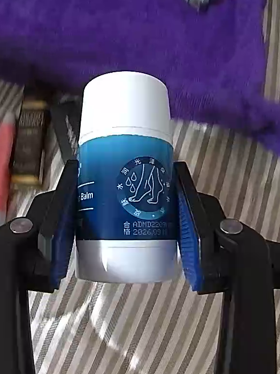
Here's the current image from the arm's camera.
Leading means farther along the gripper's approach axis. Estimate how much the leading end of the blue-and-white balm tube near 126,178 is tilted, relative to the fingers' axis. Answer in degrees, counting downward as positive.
-50
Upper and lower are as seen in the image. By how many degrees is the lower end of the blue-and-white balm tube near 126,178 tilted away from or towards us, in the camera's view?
towards us by 10 deg
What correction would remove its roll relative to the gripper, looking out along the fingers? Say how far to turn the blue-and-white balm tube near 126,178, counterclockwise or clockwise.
turn it clockwise by 2 deg
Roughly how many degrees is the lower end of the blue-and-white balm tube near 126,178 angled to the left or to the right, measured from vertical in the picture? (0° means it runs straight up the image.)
to the right by 1 deg
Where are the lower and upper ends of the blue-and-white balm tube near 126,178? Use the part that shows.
128,283 and 124,72
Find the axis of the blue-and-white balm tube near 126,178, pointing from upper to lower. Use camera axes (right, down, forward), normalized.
x=0.03, y=0.99, z=-0.12
